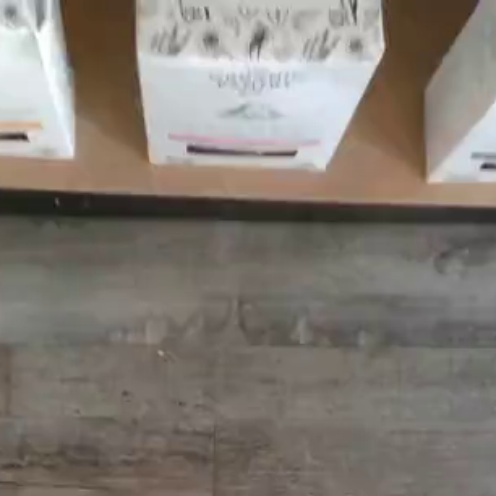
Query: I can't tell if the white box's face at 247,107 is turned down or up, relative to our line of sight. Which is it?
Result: Down.
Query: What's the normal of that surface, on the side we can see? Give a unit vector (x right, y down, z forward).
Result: [0.00, 0.98, -0.21]
